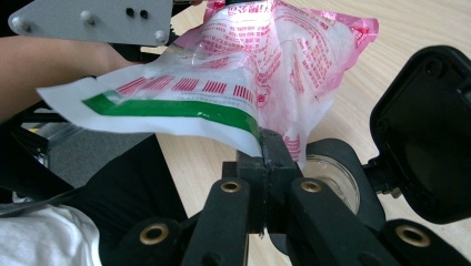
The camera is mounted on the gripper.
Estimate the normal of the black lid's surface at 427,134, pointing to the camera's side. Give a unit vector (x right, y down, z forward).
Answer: [-0.98, 0.18, -0.03]
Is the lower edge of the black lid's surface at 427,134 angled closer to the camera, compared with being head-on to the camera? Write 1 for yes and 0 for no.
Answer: 0
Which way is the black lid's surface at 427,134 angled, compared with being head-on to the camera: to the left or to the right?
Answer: To the left
